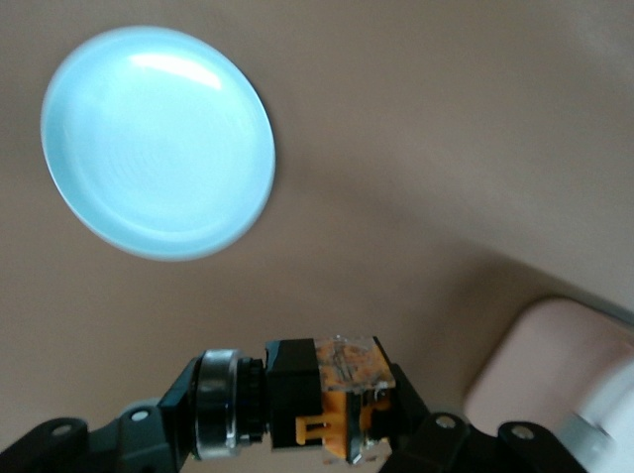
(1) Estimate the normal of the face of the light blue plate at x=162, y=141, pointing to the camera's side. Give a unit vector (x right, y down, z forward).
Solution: x=0.09, y=0.35, z=-0.93
